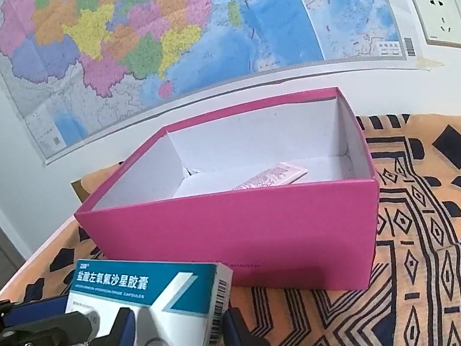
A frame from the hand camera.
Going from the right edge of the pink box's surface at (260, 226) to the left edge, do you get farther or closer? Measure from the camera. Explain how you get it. Normal (right, down, forward): x=-0.26, y=0.52, z=-0.82
Result: farther
